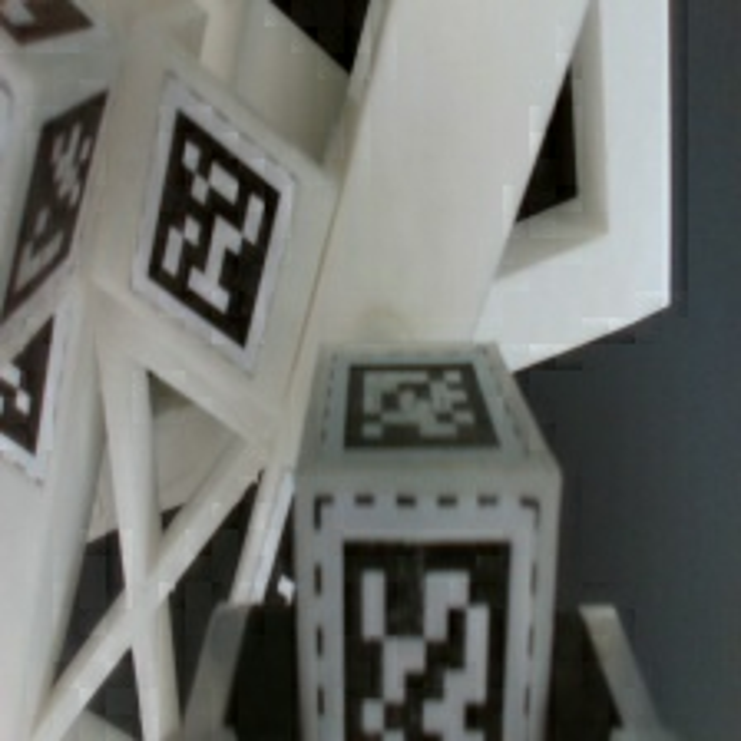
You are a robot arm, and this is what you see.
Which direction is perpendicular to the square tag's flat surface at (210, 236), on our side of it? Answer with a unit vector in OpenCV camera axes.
x=0.00, y=0.39, z=-0.92
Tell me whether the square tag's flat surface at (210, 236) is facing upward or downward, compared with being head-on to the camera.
Down.
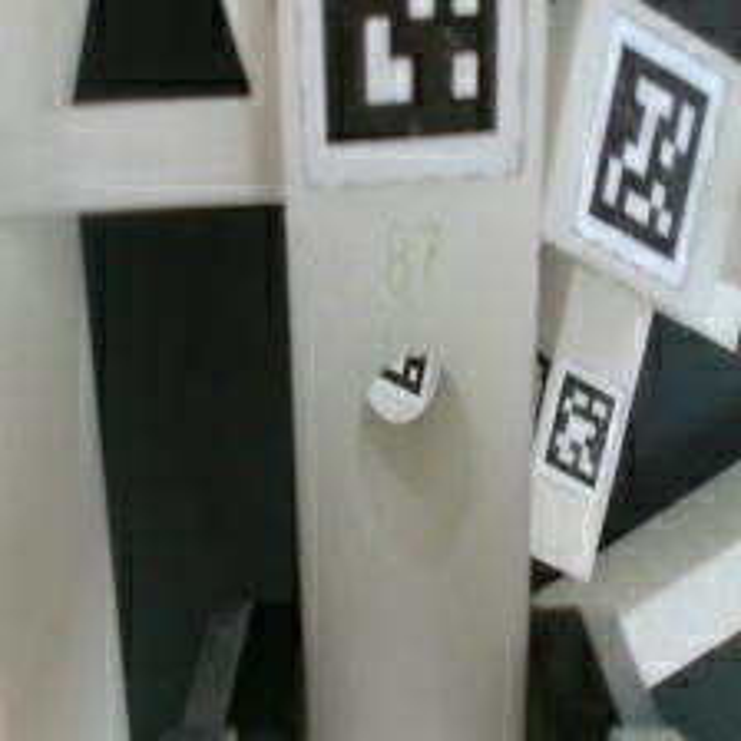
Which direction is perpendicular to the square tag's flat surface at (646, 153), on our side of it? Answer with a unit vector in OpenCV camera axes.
x=0.01, y=0.20, z=-0.98
